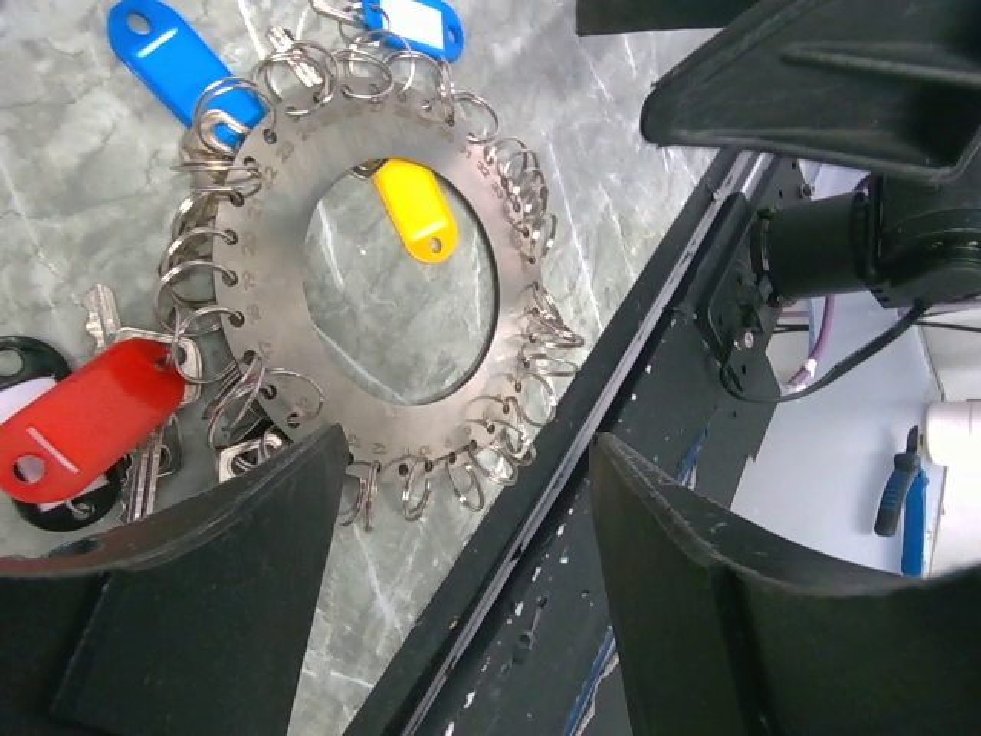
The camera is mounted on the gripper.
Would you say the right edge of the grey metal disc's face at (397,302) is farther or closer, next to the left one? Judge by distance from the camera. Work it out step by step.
Normal (right, down, forward): (0.67, -0.06, -0.74)
Result: Farther.
